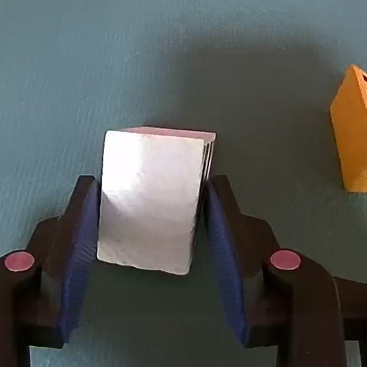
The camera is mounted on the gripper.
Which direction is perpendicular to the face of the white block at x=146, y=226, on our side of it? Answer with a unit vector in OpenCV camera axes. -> (-0.04, 0.38, -0.92)
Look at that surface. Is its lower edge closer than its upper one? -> no
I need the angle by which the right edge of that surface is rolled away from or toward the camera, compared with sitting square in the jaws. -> 7° toward
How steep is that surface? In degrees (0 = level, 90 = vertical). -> 50°
